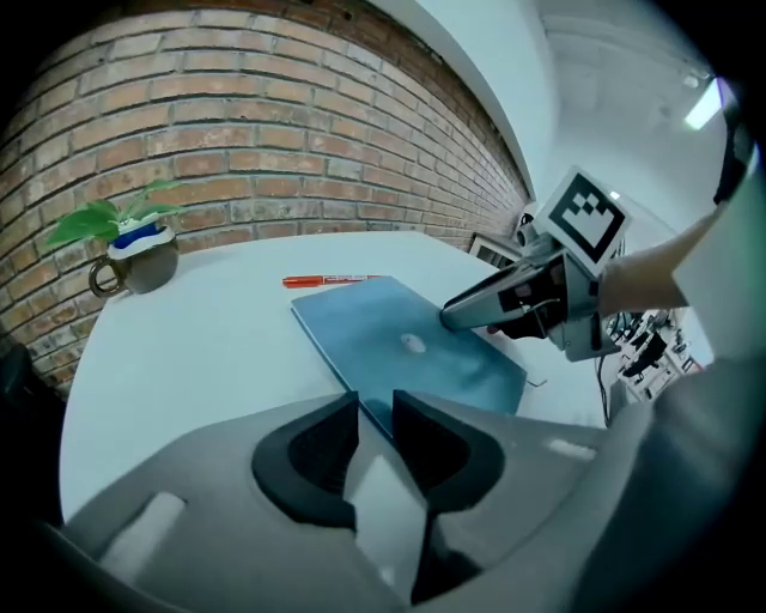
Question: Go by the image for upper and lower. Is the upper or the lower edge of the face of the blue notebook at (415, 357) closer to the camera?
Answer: the lower edge

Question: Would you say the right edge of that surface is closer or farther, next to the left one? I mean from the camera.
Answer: farther

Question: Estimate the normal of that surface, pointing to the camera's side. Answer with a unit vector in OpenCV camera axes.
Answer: (0.13, -0.83, -0.55)

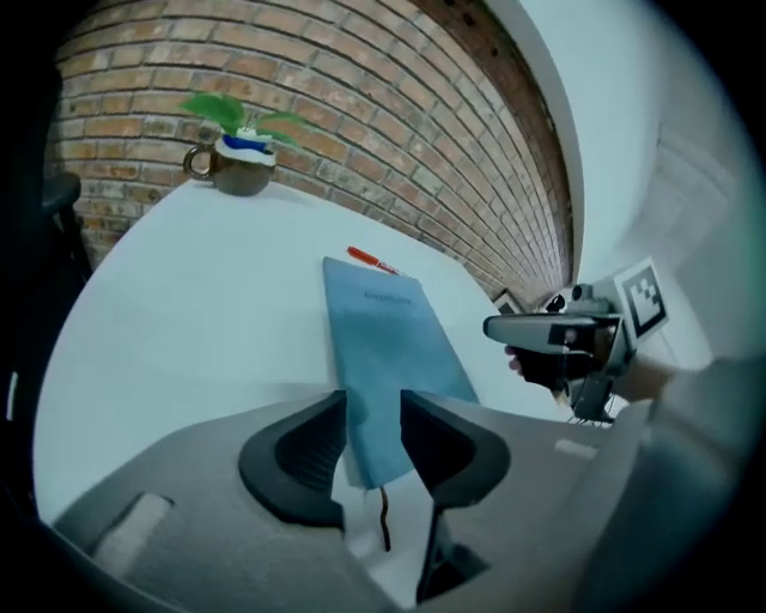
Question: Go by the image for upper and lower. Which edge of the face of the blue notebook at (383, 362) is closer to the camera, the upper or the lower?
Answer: the lower edge

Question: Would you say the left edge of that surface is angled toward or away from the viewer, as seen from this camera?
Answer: toward the viewer

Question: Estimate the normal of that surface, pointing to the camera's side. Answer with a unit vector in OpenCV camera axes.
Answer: (0.51, -0.61, -0.61)

